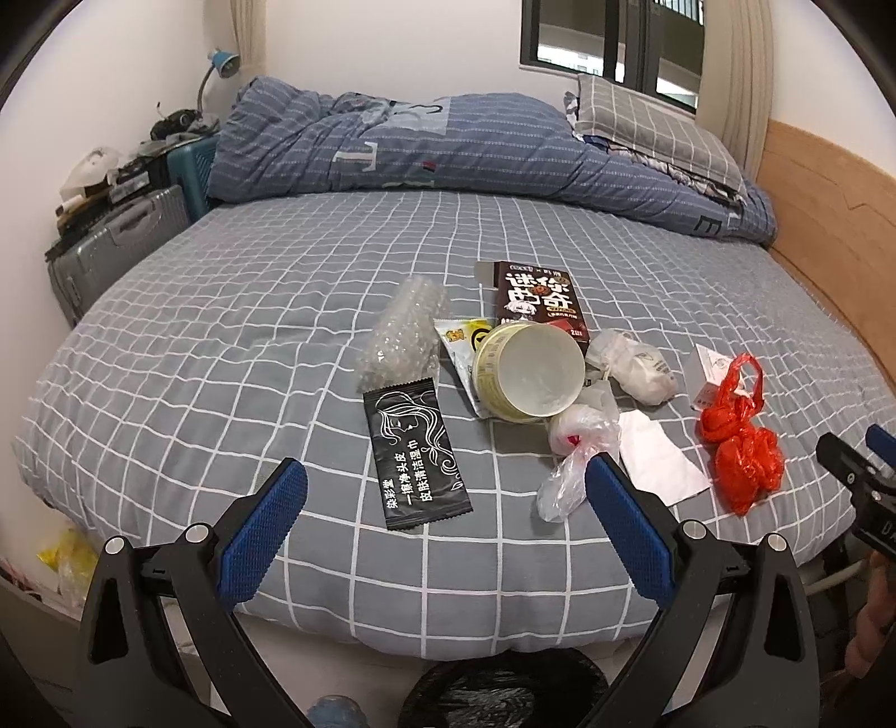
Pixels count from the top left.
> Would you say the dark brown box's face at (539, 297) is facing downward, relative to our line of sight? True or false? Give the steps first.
Normal (right, down, forward): (0.04, -0.75, -0.66)
Result: False.
